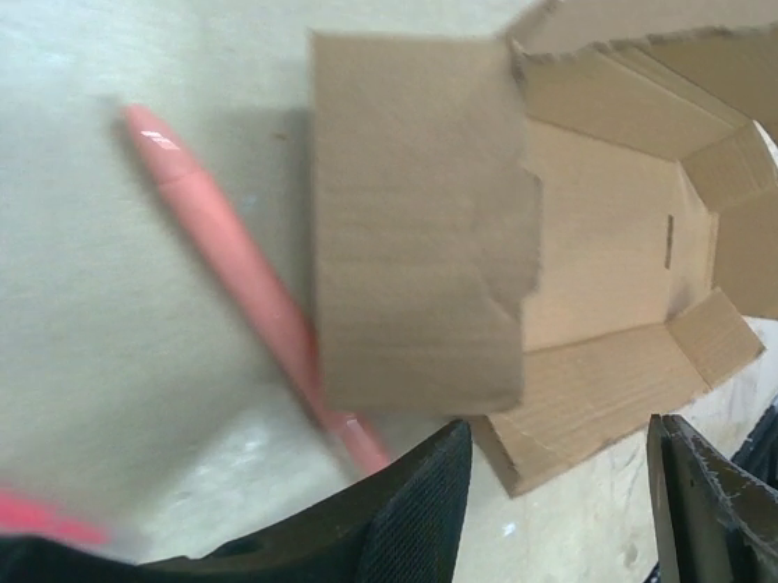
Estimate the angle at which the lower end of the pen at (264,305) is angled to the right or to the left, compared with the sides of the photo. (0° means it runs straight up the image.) To the right by 32 degrees
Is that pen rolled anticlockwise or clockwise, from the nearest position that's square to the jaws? Anticlockwise
